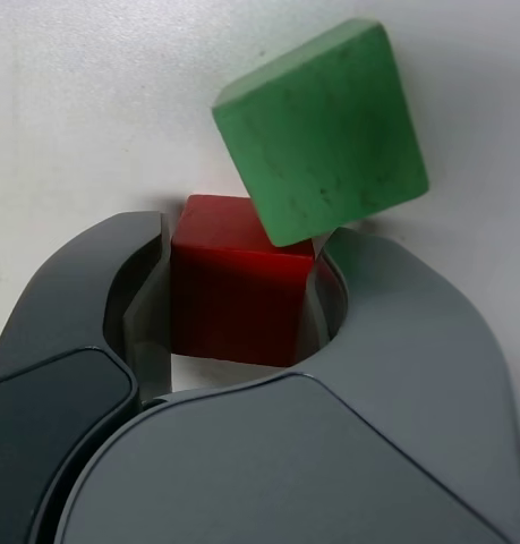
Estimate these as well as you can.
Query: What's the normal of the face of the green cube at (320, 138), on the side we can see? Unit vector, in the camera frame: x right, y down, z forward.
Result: (0.00, 0.47, -0.88)
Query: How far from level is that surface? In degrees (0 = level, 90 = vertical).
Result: 3°
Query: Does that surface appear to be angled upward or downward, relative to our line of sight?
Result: down
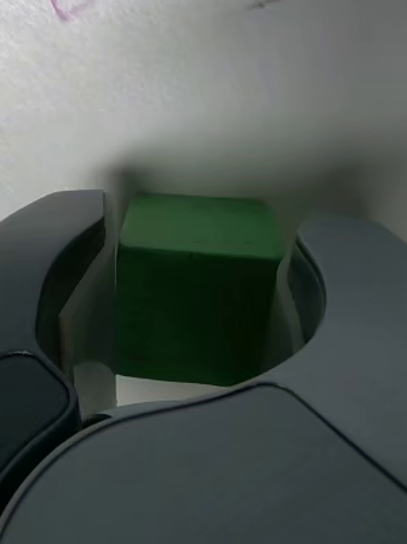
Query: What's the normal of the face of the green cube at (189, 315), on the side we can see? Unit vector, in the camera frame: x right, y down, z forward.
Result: (0.04, 0.36, -0.93)
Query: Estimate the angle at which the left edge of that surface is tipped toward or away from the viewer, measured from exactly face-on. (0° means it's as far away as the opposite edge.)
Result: toward by 1°
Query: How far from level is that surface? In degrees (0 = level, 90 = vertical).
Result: 6°
